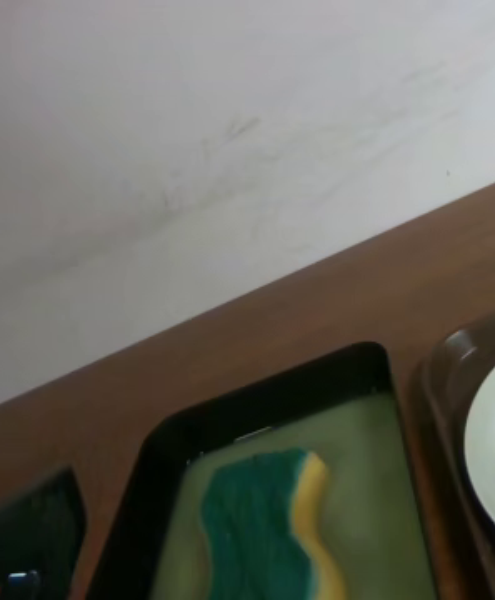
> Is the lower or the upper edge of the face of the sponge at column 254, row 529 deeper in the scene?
upper
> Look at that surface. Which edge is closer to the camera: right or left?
right
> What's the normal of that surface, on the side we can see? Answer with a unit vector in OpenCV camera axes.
[-0.46, -0.81, -0.37]
